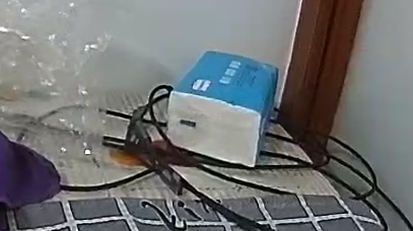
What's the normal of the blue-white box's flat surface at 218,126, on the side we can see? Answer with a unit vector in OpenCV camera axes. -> x=-0.20, y=0.28, z=-0.94
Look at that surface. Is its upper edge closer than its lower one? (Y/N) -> Y
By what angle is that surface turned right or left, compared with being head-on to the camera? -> 11° left
